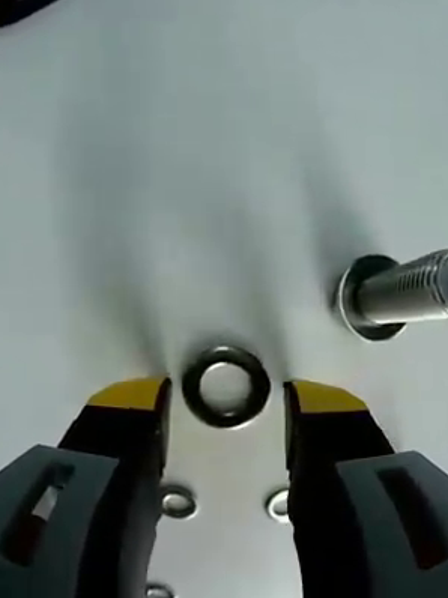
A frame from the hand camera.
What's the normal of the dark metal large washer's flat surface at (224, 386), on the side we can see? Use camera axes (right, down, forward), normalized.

(0.01, -0.09, -1.00)

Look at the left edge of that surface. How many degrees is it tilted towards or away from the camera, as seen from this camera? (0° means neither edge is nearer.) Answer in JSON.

{"direction": "towards", "degrees": 1}

